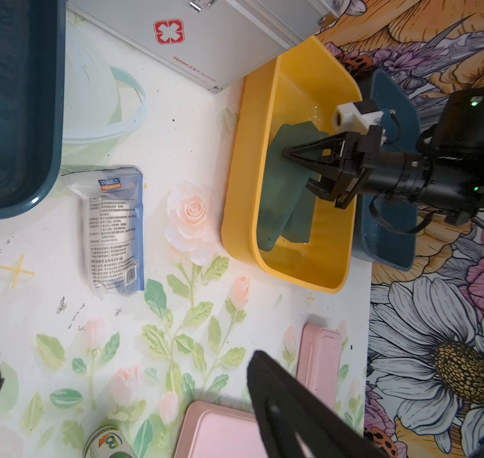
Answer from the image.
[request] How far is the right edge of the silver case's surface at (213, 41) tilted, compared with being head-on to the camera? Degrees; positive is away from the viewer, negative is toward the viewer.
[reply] -4
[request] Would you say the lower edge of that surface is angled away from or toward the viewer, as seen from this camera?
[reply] Away.
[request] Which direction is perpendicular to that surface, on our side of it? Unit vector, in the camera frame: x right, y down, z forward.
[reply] x=-0.11, y=0.99, z=-0.14
